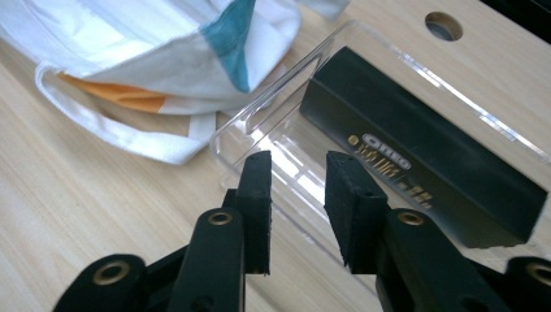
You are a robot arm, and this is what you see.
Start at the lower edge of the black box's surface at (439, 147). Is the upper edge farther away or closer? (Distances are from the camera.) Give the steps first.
Normal (right, down, forward): [0.10, -0.35, -0.93]
Result: Farther away.
